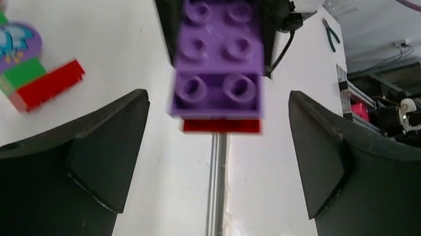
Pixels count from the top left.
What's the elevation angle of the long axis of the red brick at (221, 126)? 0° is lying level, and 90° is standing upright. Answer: 40°
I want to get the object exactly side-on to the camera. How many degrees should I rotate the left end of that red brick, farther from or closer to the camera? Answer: turn it 6° farther from the camera
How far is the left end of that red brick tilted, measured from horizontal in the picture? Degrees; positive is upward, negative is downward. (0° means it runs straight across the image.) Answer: 1
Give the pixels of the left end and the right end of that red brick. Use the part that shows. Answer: (182, 125) and (260, 126)
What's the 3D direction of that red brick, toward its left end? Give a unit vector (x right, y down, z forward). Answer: [-1.00, -0.02, -0.06]
